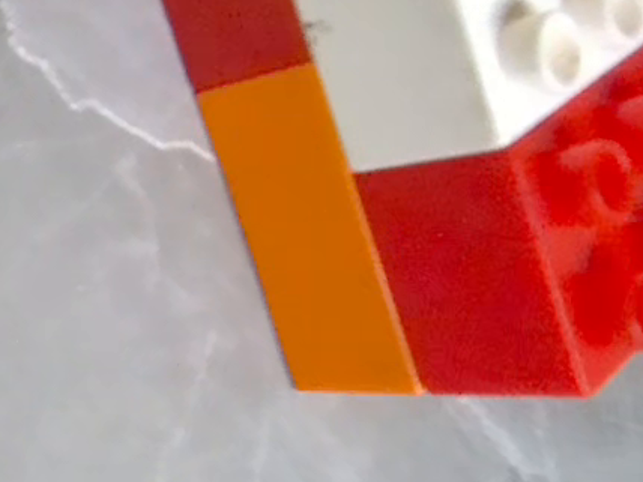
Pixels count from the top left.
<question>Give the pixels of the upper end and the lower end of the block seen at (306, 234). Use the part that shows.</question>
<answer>(254, 69) and (360, 404)</answer>
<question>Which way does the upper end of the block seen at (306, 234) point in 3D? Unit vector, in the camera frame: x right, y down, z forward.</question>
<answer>(-0.27, -0.92, -0.28)</answer>
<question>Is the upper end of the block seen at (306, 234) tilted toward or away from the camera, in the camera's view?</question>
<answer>toward</answer>
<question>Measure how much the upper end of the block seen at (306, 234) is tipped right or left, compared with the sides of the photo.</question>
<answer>left by 18°</answer>
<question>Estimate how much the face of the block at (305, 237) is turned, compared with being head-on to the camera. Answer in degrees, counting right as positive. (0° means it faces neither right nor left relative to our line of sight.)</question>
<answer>-30</answer>
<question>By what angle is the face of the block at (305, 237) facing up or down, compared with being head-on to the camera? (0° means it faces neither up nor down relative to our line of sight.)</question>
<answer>down by 25°</answer>
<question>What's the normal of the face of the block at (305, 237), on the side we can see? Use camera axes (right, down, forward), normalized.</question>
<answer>(-0.45, 0.38, -0.81)</answer>
